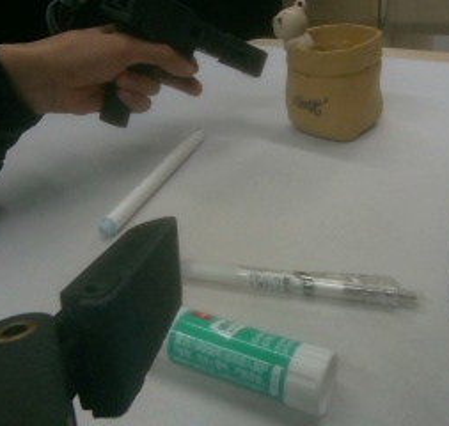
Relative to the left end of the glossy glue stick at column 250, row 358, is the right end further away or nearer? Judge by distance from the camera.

Nearer

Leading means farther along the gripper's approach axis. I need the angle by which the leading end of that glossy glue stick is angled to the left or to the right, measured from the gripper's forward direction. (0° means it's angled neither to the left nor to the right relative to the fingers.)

64° left

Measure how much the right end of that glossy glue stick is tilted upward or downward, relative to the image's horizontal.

19° down

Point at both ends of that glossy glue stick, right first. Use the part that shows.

column 332, row 387 and column 170, row 330

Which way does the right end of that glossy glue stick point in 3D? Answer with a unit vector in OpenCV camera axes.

x=0.84, y=0.16, z=-0.52

